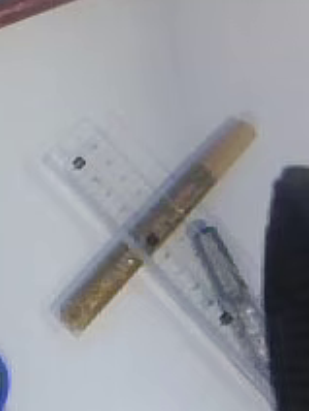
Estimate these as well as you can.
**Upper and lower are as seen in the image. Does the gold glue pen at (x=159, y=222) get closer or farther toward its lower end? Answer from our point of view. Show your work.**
Ends: lower (x=65, y=325); upper (x=250, y=123)
Axis, upper to lower (right, down, forward): (-0.68, 0.72, -0.16)
Result: Closer

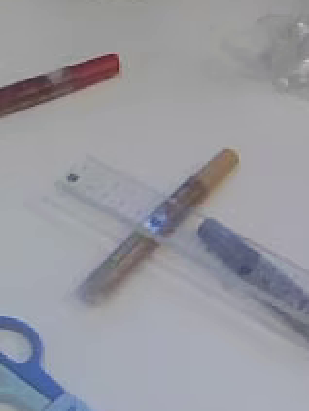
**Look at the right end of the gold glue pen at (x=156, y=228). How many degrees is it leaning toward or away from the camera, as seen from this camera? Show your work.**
Ends: right (x=234, y=152); left (x=83, y=300)
Axis, left to right (right, down, forward): (0.55, -0.54, 0.63)
Result: Away by 39°

